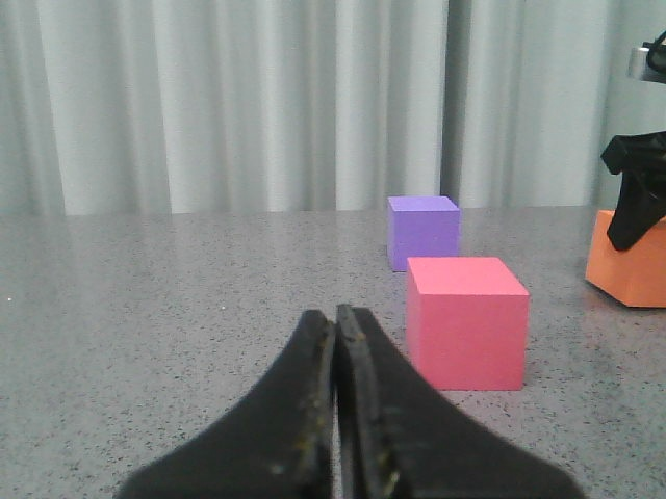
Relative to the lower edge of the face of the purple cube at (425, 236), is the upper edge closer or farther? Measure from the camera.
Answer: Closer.
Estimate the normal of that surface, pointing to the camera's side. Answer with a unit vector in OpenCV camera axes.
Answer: x=0.00, y=0.35, z=-0.94
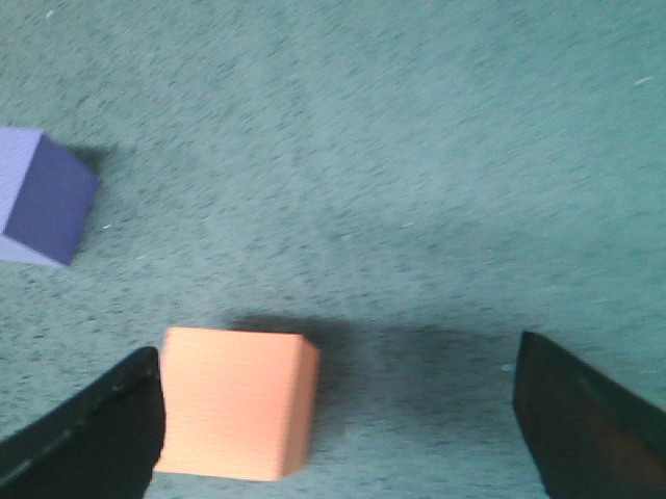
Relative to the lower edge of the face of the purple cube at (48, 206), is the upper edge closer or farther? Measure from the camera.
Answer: Closer.
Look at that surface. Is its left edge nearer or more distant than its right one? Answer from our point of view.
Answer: Nearer.
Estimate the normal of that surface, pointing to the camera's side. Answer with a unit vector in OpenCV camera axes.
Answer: x=0.99, y=0.13, z=-0.09
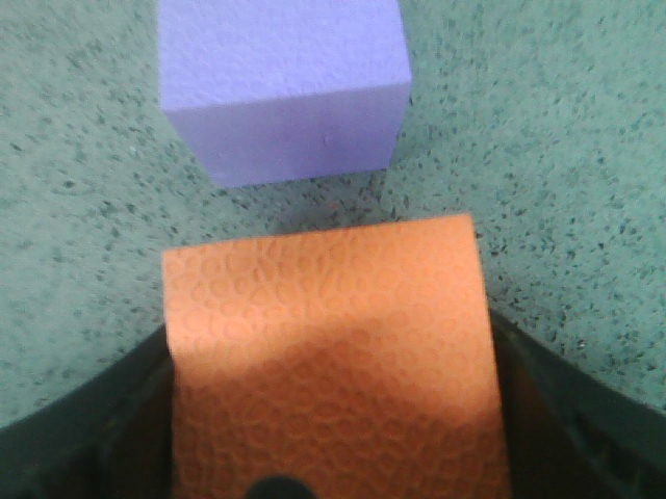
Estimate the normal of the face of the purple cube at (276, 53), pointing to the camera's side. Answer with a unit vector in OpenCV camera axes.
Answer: x=-0.02, y=-0.23, z=-0.97
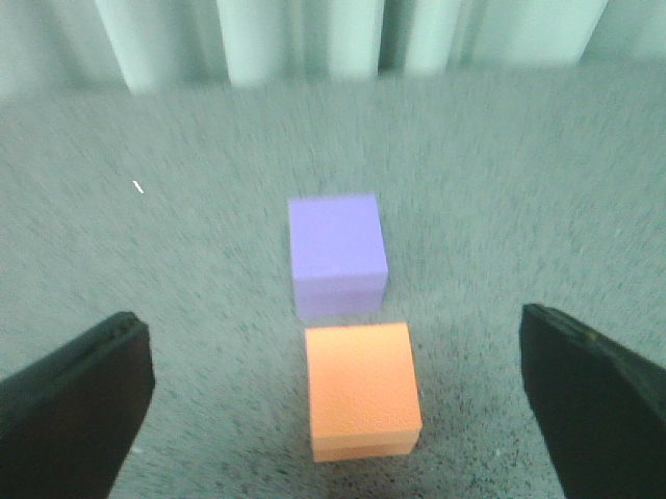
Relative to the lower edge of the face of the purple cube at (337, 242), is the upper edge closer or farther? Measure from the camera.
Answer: Farther.
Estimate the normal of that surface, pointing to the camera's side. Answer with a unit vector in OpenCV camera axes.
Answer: x=0.01, y=-0.51, z=-0.86
